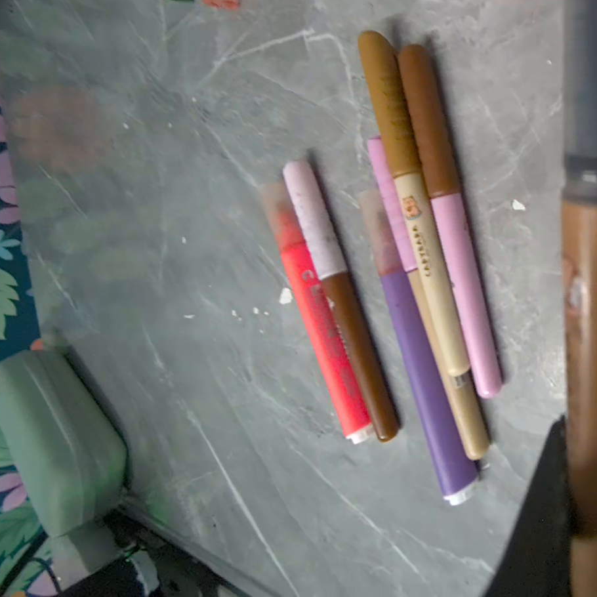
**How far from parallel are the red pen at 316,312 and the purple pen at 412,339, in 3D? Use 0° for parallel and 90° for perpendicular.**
10 deg

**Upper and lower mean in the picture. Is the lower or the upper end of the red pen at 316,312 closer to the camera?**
the lower end

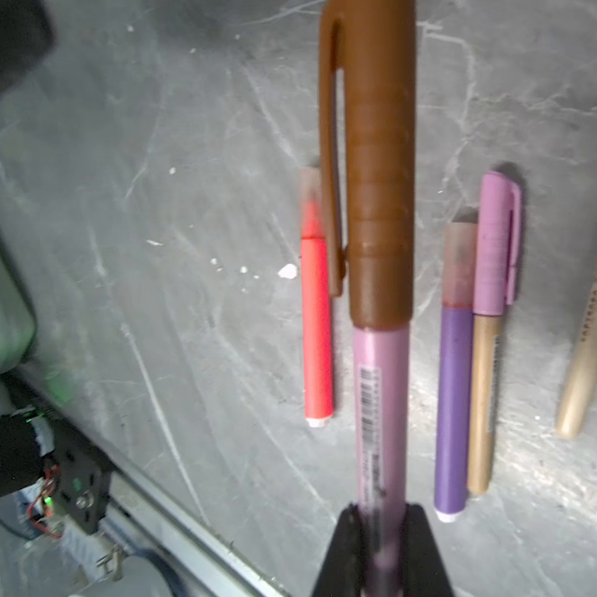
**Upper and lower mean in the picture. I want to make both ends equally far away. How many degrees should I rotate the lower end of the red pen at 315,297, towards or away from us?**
turn it towards us by 4 deg

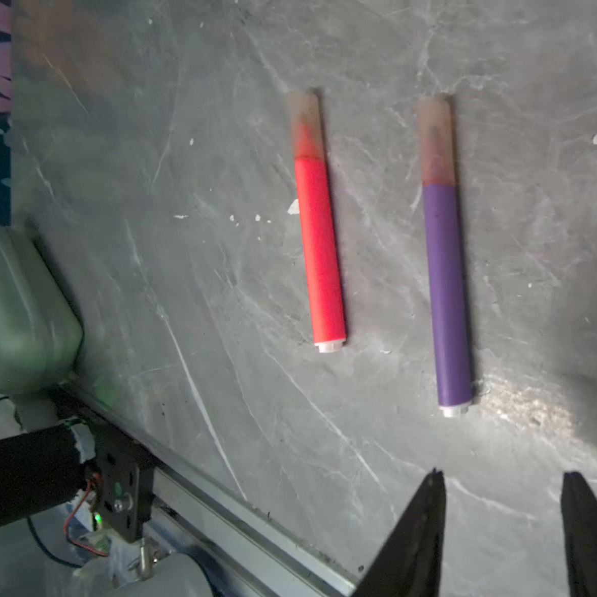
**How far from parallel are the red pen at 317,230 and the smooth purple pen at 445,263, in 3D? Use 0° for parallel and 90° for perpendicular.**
3 deg

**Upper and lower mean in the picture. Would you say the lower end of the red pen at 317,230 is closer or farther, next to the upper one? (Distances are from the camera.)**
closer

